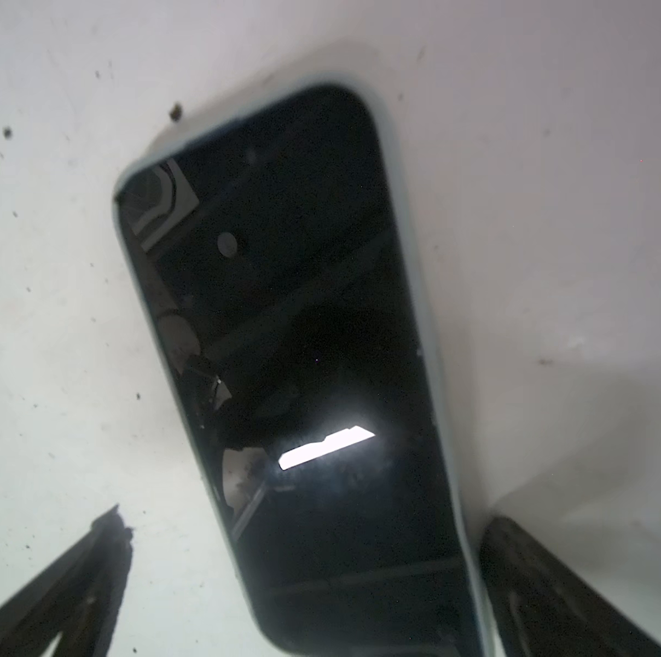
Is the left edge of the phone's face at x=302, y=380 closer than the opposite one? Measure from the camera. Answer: no
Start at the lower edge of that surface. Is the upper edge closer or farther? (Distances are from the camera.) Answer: closer
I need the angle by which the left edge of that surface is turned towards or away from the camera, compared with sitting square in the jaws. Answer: away by 20°
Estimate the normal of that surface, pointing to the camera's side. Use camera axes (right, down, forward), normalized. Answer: (-0.26, 0.31, -0.92)
